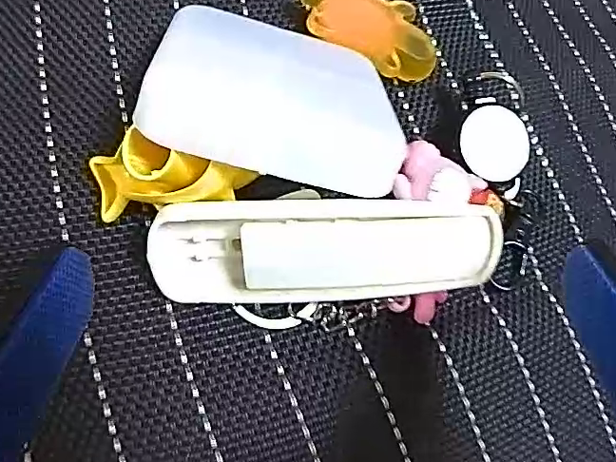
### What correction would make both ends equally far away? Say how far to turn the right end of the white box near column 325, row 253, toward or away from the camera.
turn it 2 deg toward the camera

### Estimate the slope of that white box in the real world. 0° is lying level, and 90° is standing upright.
16 deg

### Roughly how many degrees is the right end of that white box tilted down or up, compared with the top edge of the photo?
1 deg up

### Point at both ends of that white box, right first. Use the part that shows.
column 504, row 243 and column 146, row 252

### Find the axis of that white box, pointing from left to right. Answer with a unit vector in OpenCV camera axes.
[1.00, -0.02, 0.01]

